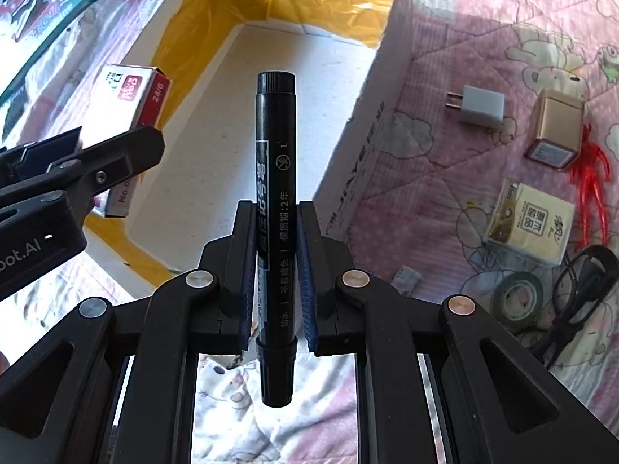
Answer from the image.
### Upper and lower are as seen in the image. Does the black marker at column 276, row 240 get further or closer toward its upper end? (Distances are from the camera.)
Closer

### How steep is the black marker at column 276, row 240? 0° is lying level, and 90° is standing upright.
20 deg

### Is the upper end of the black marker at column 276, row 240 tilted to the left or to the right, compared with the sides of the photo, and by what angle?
Right by 1 deg

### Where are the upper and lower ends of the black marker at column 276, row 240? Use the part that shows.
column 277, row 71 and column 274, row 406

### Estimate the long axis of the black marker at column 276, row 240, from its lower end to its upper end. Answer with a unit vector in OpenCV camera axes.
(0.01, -0.98, -0.19)

